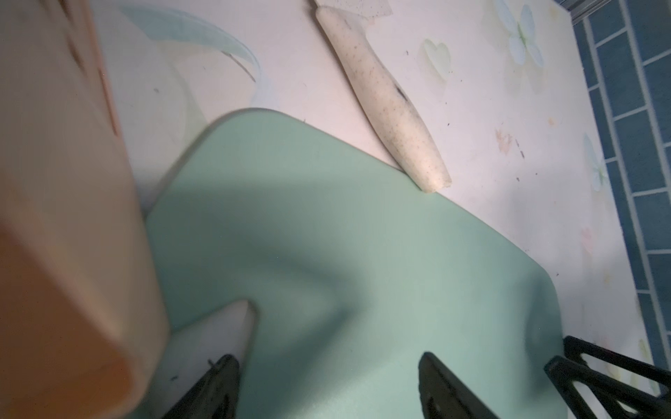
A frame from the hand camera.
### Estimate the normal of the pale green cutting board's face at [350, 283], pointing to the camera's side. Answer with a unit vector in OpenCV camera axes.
(0.49, -0.18, -0.86)

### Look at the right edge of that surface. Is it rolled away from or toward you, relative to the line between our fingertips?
Away from me.

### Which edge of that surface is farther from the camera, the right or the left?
The right edge.

